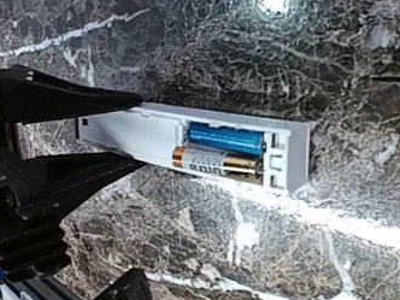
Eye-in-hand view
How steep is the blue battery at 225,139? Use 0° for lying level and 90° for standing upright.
0°
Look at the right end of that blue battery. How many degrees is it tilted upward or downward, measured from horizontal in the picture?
11° downward
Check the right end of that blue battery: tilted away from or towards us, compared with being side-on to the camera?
towards us
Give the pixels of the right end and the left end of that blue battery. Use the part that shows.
264,146 and 187,132
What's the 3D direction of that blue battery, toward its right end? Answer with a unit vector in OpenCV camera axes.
[0.80, 0.17, -0.58]
